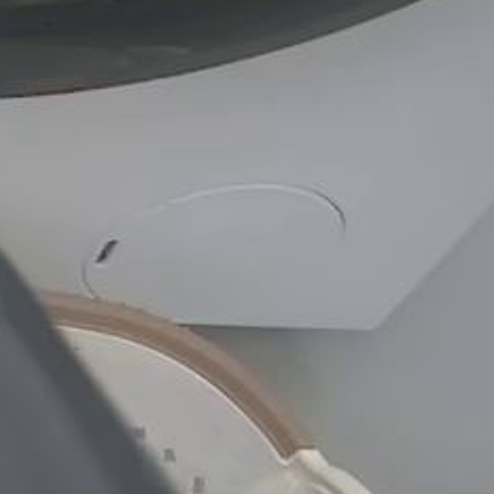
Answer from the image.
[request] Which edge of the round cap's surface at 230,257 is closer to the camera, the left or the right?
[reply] Left
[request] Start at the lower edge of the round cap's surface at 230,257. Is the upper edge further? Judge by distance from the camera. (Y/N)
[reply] N
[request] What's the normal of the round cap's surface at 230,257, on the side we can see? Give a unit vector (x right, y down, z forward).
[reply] [0.31, 0.81, -0.50]
